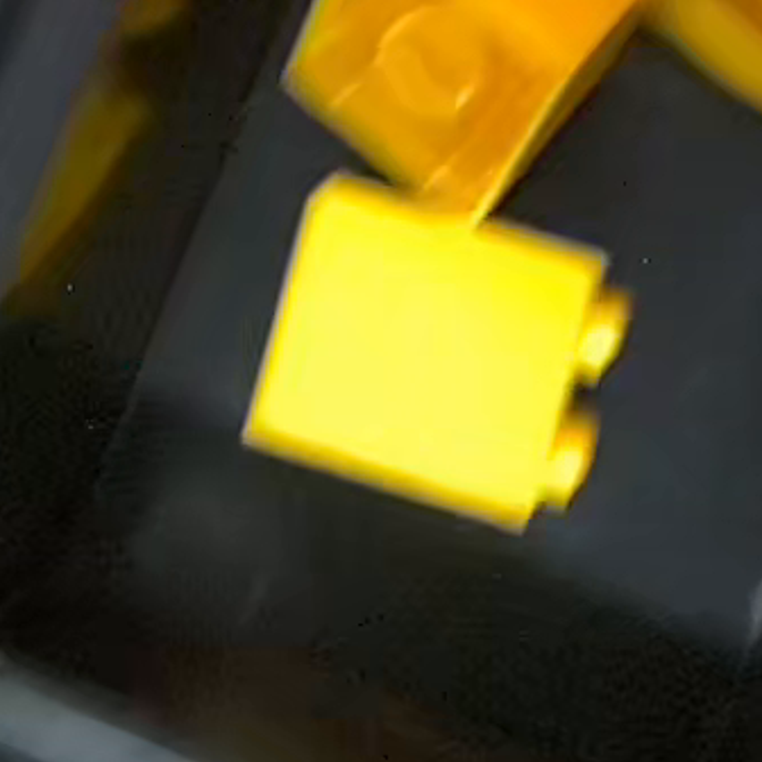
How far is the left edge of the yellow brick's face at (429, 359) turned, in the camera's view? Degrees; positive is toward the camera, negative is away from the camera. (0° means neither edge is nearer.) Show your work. Normal (right, down, forward): x=-0.06, y=0.02, z=-1.00
Result: -2
